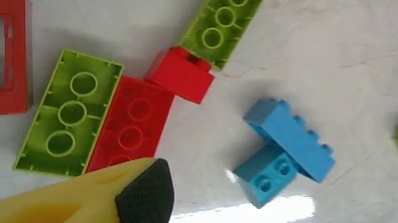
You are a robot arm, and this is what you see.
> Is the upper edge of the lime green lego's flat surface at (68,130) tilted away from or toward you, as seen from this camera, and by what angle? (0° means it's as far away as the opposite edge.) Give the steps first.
Normal (right, down, forward): x=0.20, y=0.06, z=-0.98
Result: 6° toward
